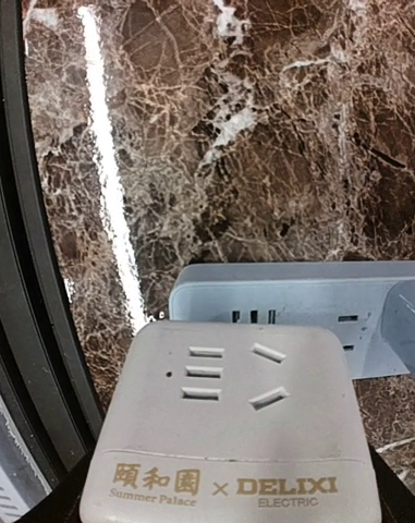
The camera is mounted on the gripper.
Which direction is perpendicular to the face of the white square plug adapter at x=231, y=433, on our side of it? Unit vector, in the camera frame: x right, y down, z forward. (-0.02, -0.85, -0.53)
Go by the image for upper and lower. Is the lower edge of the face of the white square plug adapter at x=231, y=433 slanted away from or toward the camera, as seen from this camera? Toward.
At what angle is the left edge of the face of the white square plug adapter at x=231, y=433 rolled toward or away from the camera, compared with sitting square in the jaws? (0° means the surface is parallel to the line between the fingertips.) Toward by 1 degree.
